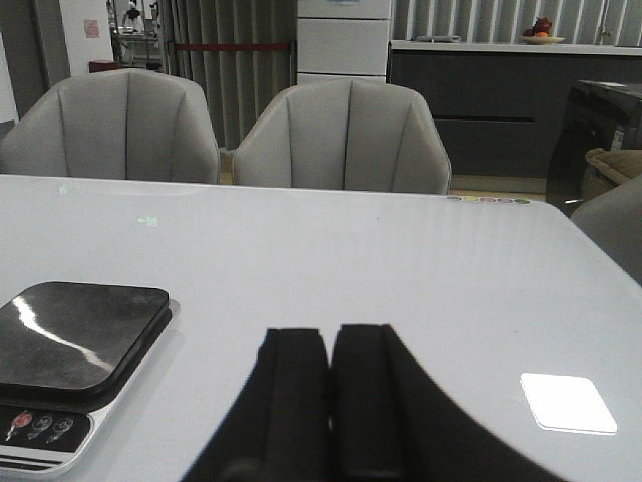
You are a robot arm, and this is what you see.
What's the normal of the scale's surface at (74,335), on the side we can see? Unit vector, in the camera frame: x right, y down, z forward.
x=0.03, y=-0.91, z=-0.41
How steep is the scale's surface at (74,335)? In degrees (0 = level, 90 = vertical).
1°
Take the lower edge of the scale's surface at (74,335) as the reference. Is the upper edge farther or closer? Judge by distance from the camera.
farther
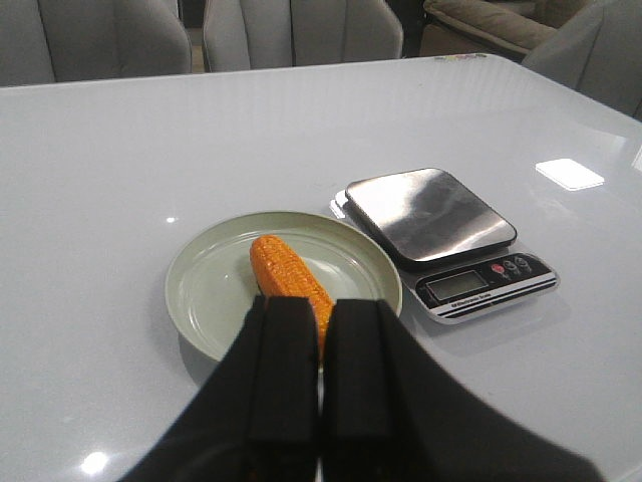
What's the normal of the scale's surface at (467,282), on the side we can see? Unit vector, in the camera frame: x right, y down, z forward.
x=0.14, y=-0.71, z=-0.69
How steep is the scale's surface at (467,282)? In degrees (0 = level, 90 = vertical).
7°
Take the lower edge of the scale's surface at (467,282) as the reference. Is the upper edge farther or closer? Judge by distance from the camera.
farther
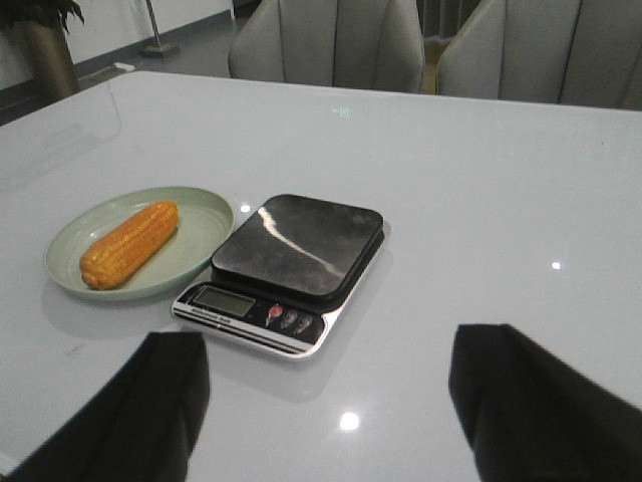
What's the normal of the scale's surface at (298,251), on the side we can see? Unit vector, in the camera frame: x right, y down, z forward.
x=-0.08, y=-0.80, z=-0.59
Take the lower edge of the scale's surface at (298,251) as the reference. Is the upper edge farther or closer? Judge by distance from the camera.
farther
